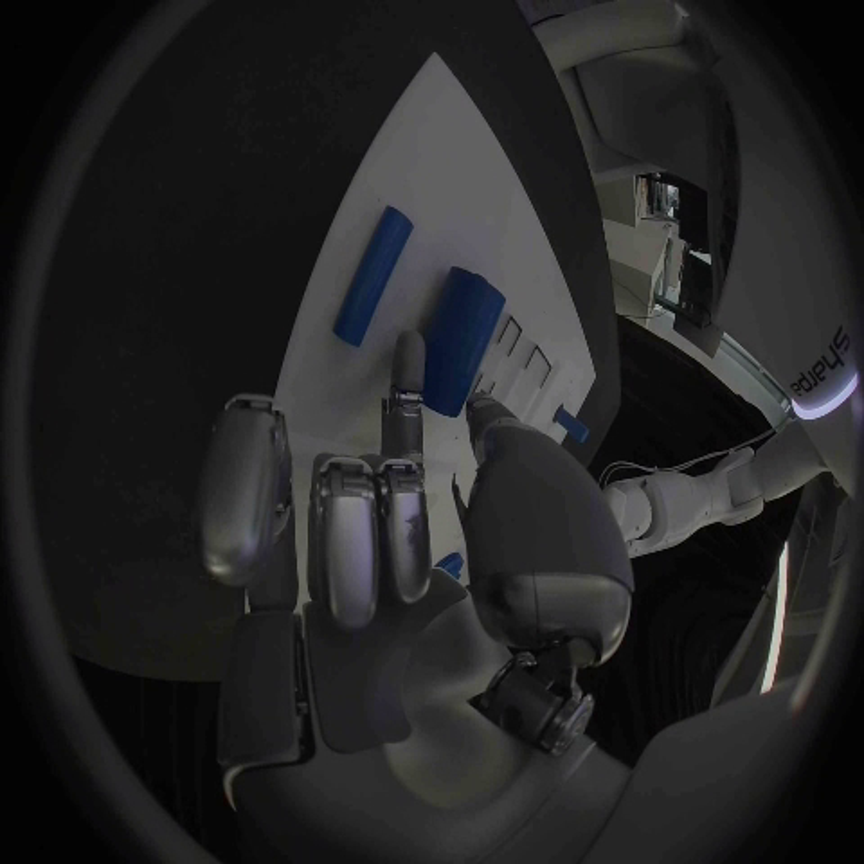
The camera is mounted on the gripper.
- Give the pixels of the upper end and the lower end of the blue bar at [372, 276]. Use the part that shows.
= [401, 212] and [346, 341]
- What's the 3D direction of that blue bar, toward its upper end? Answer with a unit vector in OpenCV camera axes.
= [0.50, -0.81, -0.30]
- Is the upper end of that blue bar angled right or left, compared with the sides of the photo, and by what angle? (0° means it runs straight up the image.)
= right by 23 degrees
